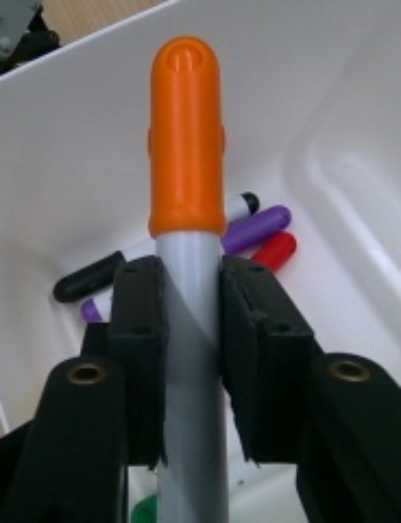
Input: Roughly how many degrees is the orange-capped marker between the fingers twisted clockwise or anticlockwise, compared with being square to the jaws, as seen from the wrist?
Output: 0 degrees
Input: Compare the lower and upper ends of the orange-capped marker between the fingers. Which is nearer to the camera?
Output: Lower
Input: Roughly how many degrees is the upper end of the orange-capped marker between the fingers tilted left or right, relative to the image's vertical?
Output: 0 degrees
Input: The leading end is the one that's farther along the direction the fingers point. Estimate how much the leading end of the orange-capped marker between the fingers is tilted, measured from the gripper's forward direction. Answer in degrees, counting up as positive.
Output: 64
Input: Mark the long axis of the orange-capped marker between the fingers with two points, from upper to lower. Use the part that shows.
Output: (x=186, y=37) and (x=187, y=235)
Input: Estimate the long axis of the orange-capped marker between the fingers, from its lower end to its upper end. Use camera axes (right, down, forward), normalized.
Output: (-0.01, -0.99, 0.15)
